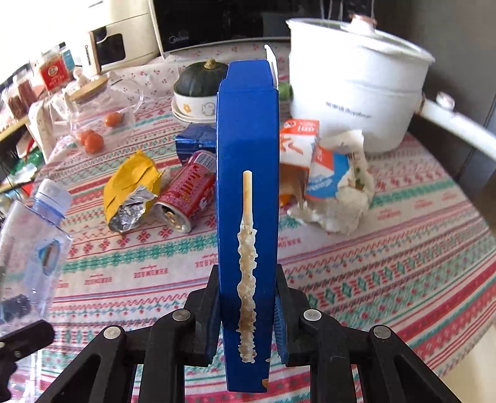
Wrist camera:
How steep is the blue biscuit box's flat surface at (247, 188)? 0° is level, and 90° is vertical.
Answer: 49°
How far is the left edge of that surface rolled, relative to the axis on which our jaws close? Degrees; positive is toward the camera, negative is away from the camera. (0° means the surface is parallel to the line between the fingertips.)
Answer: -2
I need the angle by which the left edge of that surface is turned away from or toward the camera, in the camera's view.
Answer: away by 2°
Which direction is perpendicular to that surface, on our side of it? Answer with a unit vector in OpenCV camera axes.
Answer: (-0.04, 0.17, -0.99)
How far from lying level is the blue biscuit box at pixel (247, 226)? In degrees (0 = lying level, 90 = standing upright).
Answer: 48°
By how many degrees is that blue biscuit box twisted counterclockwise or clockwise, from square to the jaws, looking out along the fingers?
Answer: 0°
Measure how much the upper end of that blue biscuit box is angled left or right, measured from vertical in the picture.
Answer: 0°
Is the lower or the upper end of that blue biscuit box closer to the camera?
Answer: upper
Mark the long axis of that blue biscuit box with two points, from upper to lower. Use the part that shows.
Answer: (246, 59) and (248, 392)
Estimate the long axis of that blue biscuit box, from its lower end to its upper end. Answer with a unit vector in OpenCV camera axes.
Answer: (0.00, -0.99, -0.14)
